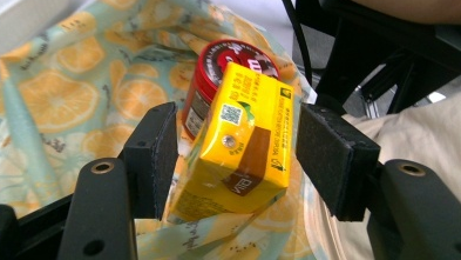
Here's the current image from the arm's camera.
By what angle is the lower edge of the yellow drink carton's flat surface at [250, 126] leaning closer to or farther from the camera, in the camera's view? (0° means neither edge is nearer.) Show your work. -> Normal (right, down, forward): [0.33, -0.51, -0.80]
Result: 34 degrees closer to the camera
